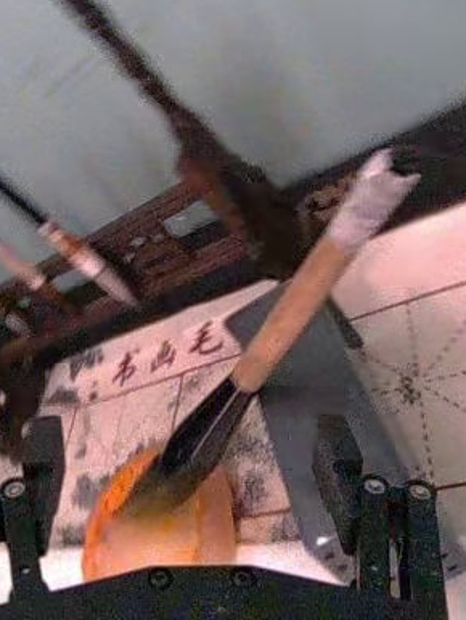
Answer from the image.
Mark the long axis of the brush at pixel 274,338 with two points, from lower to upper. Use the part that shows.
137,527 and 407,151
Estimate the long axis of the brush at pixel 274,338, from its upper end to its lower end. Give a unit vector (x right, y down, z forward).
(-0.42, 0.66, 0.63)
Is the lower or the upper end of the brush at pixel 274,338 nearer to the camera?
upper
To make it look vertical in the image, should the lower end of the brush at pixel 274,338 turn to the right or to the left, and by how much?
turn it 36 degrees right
